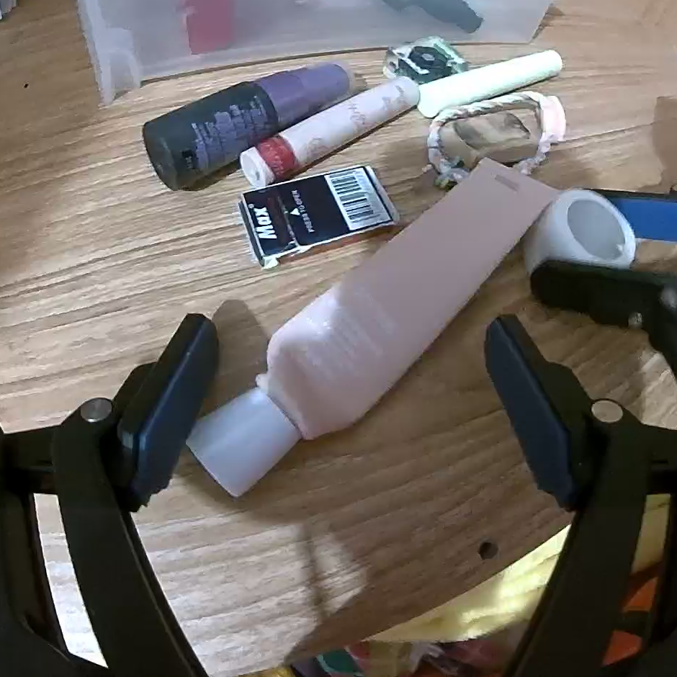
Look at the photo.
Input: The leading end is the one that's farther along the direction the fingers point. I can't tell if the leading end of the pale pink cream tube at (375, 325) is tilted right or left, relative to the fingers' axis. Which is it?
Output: right
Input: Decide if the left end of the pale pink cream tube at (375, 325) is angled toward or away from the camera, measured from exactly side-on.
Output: toward the camera
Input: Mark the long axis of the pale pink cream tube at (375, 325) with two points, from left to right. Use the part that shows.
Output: (207, 470) and (533, 166)
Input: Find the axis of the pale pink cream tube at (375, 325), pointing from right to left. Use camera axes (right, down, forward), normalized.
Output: [-0.71, 0.64, -0.29]
